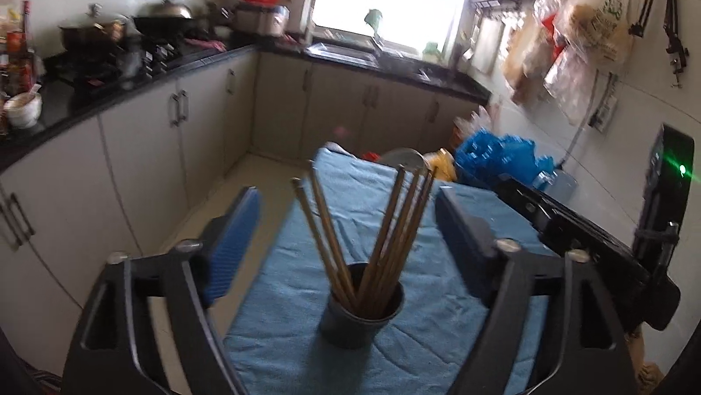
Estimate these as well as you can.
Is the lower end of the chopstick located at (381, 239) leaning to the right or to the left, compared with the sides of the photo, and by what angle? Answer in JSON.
{"direction": "left", "degrees": 18}
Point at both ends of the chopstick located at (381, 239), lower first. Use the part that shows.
(355, 310) and (403, 166)
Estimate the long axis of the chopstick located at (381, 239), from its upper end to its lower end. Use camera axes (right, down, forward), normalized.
x=-0.29, y=0.96, z=0.03
